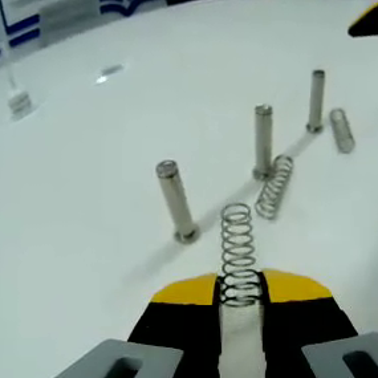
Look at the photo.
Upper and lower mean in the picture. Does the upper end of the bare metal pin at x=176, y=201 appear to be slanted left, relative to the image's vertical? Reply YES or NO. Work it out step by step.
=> Ends: upper x=164, y=160; lower x=189, y=242
Result: YES
